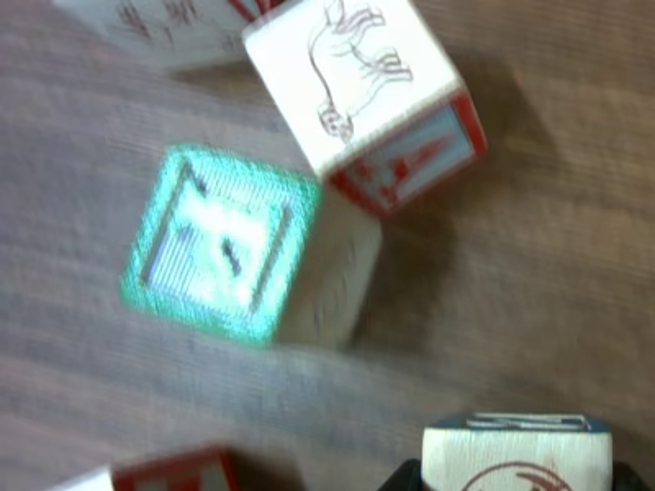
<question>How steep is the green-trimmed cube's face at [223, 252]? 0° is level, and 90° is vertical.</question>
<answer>1°</answer>
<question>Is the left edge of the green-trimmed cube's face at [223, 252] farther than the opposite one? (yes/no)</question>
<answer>yes</answer>
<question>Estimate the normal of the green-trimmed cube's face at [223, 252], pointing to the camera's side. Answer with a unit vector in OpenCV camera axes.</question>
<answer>x=-0.40, y=-0.20, z=-0.89</answer>
